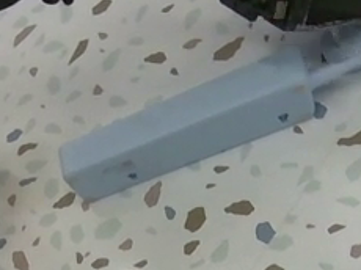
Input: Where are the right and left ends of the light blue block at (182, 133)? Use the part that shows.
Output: (310, 80) and (66, 180)
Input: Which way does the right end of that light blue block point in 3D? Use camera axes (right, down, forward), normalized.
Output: [0.92, -0.35, -0.17]
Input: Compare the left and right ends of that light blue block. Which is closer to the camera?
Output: The right end.
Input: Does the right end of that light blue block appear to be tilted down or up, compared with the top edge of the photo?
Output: Up.
